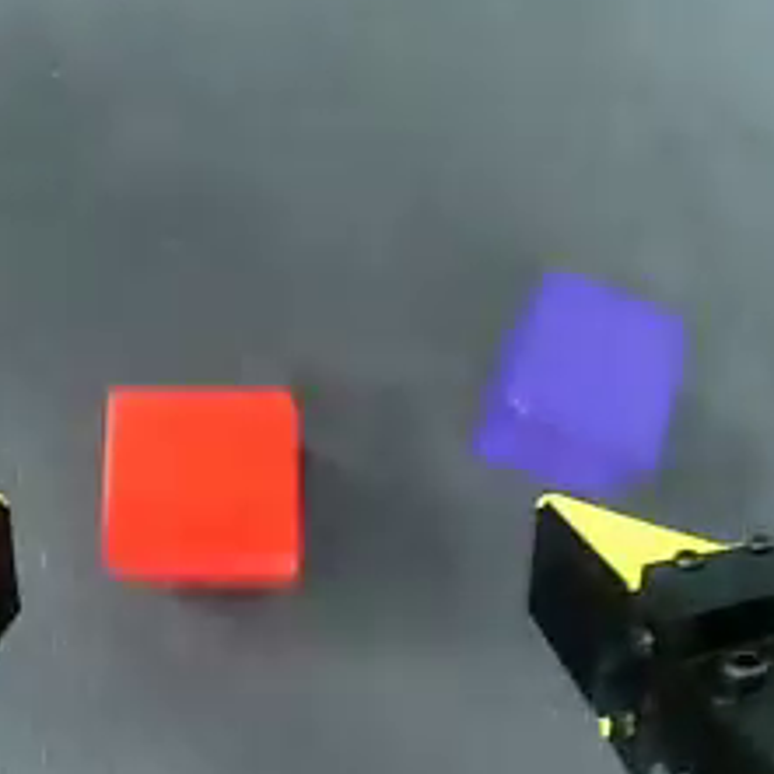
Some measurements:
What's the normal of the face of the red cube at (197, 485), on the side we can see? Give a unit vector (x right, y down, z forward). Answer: (0.14, -0.35, -0.93)
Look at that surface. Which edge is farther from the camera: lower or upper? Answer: upper
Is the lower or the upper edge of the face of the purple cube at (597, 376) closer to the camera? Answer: lower
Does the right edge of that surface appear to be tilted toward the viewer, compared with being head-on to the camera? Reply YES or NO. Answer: NO
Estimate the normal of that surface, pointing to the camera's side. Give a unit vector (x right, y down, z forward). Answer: (0.13, -0.32, -0.94)
